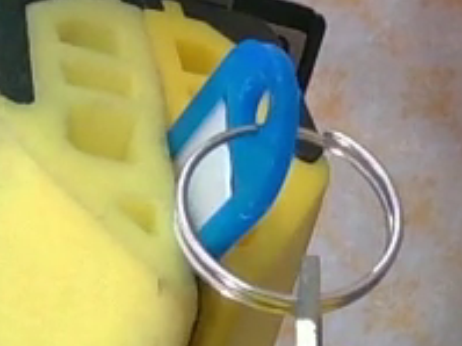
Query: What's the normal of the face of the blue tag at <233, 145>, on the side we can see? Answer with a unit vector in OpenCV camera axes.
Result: x=-0.89, y=-0.14, z=-0.44
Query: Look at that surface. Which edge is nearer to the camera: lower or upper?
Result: The lower edge.
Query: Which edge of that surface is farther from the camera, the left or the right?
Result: The left edge.
